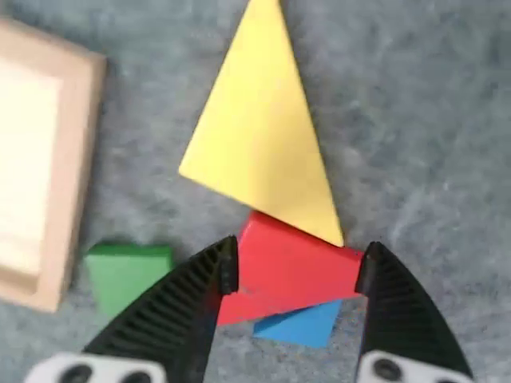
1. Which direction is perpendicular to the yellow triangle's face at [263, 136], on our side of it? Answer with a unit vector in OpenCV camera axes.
x=-0.04, y=0.50, z=-0.87
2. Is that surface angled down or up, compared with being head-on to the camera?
Down
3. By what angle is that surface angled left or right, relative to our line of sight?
1 deg left
